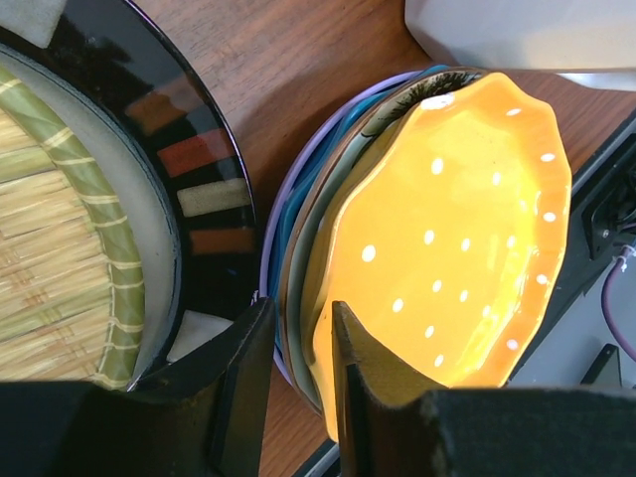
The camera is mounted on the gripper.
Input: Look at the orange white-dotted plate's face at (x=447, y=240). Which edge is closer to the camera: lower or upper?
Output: upper
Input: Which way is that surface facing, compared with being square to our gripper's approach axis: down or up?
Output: up
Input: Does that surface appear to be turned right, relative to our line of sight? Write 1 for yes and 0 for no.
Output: 1
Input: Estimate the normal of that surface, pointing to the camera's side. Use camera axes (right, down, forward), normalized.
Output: x=0.54, y=0.27, z=-0.80
